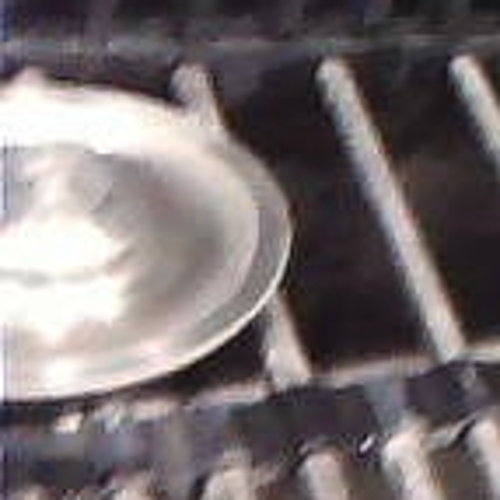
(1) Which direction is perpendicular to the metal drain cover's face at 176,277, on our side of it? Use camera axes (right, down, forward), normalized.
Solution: (0.15, -0.69, -0.70)
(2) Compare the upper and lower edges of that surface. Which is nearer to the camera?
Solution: lower
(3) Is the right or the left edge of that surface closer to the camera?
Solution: left
